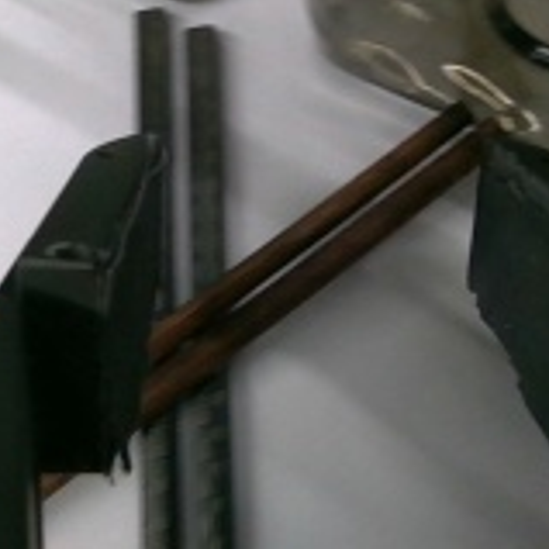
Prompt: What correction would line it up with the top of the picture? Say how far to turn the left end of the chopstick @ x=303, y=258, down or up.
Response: Turn it up by 38°

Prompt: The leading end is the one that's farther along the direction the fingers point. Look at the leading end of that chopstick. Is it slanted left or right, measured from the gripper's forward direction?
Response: Right

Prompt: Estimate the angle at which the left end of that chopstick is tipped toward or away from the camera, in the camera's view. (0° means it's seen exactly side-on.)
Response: Toward by 3°

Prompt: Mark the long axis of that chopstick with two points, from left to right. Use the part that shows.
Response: x=124, y=396 and x=478, y=123

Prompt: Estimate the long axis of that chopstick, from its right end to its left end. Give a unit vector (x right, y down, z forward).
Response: [-0.80, 0.61, -0.01]

